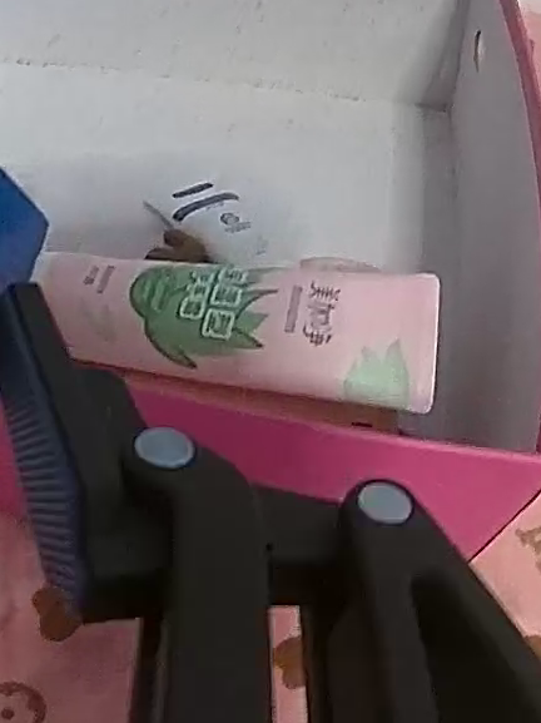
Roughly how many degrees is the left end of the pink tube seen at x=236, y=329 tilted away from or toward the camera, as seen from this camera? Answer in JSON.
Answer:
{"direction": "away", "degrees": 5}
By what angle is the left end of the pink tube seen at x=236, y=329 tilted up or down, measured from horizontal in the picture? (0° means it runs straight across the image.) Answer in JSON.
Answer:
{"direction": "up", "degrees": 6}
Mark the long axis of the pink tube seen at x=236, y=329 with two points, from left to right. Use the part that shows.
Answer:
x=28, y=302 and x=441, y=347
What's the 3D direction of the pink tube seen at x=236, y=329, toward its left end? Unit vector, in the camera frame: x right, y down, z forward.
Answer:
[-0.99, -0.14, 0.02]
